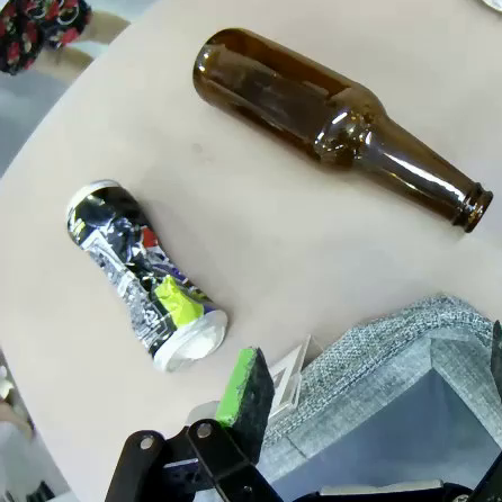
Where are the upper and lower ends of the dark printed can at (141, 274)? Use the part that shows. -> (88, 184) and (202, 359)
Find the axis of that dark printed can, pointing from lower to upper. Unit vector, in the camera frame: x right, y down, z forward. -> (-0.61, -0.72, 0.32)
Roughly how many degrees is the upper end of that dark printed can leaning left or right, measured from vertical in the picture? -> left by 33 degrees
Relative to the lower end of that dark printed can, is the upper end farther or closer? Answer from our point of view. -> farther
